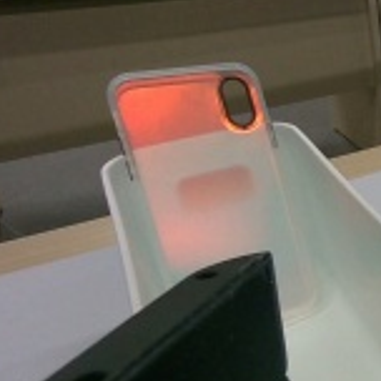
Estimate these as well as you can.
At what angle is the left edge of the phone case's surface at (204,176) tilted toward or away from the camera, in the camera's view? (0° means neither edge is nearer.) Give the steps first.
Normal (right, down, forward): (0.10, 0.26, -0.96)
Result: Toward the camera by 7°
